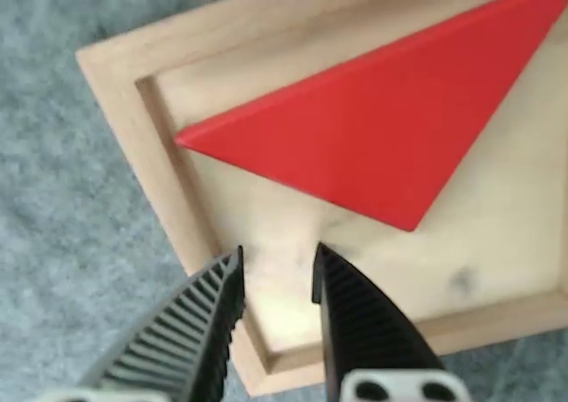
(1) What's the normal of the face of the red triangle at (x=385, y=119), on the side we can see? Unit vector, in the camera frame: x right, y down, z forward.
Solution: x=0.02, y=0.47, z=-0.88
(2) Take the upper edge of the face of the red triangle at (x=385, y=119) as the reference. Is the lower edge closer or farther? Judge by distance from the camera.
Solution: farther
